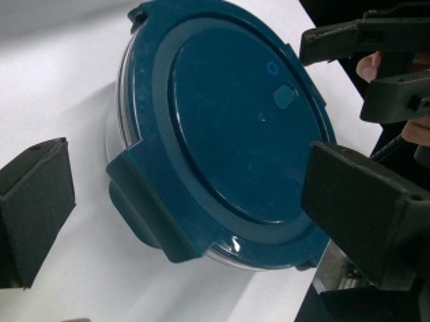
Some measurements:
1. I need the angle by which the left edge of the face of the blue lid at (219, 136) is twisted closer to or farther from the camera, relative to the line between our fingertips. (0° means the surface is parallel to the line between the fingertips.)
31° closer
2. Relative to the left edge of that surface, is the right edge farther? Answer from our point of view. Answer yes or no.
yes
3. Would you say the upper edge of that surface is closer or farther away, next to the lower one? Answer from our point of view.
farther away
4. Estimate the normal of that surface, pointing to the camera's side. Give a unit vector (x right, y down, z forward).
[0.64, -0.28, -0.72]
